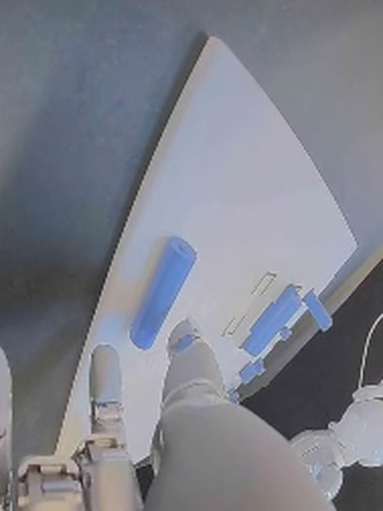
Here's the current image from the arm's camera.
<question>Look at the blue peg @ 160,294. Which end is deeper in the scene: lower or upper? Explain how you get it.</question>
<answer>Ends: upper 184,241; lower 137,346
Axis, lower to upper (right, down, forward): [0.48, -0.79, -0.37]
Result: Lower</answer>
